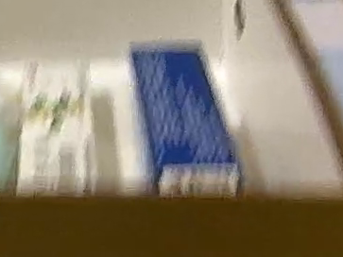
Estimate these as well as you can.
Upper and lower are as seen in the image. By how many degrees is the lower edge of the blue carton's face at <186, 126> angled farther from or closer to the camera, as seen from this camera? 53° closer.
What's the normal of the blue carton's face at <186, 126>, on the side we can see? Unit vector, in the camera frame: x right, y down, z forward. x=0.05, y=-0.79, z=-0.61
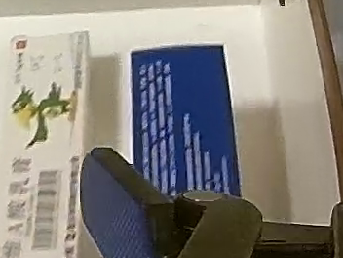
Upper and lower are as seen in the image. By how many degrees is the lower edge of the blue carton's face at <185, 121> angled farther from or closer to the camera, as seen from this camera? 35° closer.
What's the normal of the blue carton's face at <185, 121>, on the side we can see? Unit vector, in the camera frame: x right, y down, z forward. x=-0.01, y=-0.56, z=-0.83
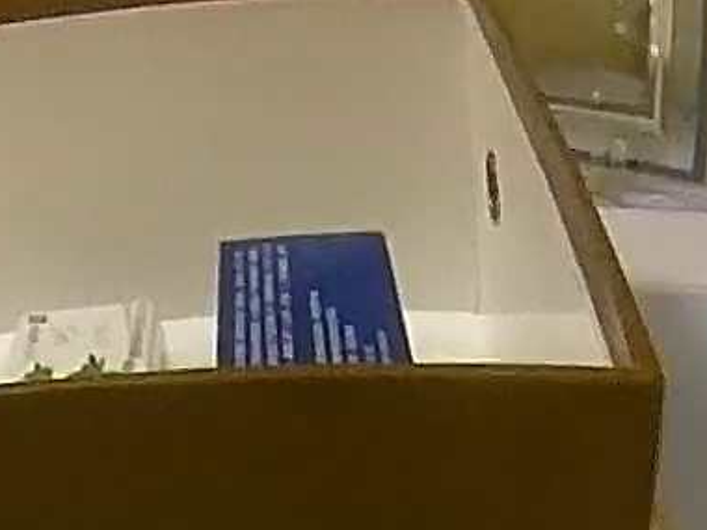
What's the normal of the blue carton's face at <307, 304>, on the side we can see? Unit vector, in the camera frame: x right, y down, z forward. x=-0.05, y=-0.91, z=-0.42
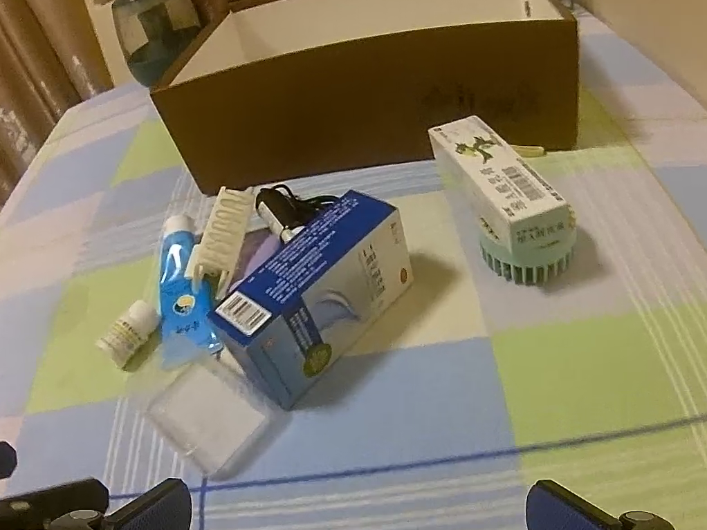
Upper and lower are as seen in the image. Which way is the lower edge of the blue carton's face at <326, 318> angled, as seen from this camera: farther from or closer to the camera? Farther.
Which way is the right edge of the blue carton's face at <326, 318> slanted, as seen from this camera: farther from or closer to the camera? Farther.
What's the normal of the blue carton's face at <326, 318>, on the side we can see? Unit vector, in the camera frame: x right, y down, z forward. x=0.70, y=0.36, z=-0.61
